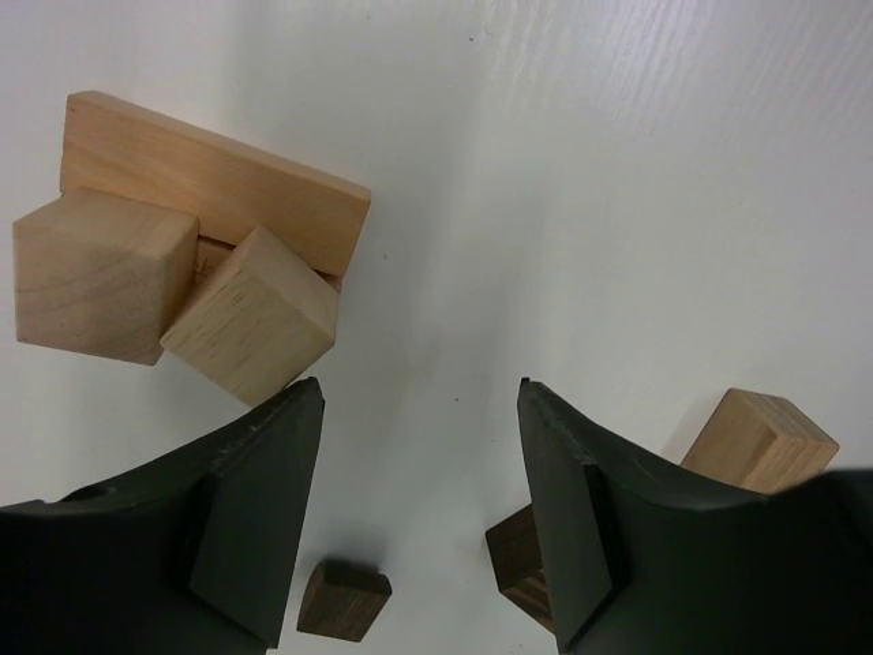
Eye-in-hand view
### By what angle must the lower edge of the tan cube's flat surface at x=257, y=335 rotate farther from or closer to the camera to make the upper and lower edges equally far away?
turn it 26 degrees closer to the camera

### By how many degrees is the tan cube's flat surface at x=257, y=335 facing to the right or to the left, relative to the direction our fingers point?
8 degrees to the right

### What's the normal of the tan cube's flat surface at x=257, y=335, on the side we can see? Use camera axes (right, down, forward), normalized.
(0.12, 0.43, -0.90)

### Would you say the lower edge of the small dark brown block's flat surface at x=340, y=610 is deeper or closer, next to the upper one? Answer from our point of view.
deeper

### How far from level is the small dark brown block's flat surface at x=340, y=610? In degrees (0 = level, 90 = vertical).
2 degrees

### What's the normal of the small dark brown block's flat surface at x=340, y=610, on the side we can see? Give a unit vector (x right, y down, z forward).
(0.09, 0.45, -0.89)

